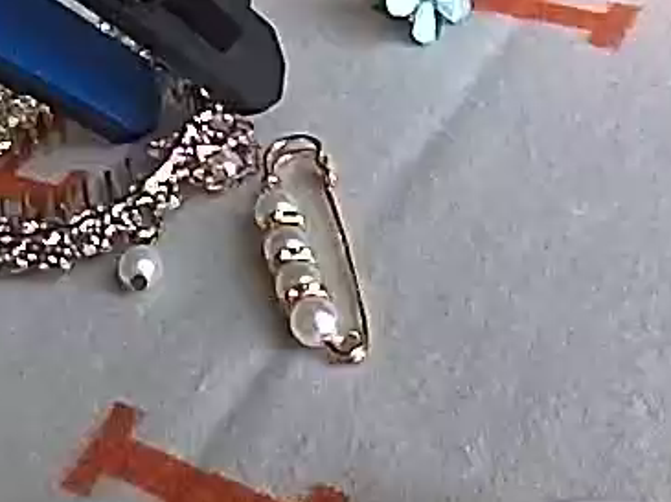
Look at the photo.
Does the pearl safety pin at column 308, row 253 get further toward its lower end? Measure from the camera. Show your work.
Ends: lower column 339, row 368; upper column 278, row 138
Axis, upper to lower (right, down, forward): (0.19, 0.64, -0.74)
Result: nope

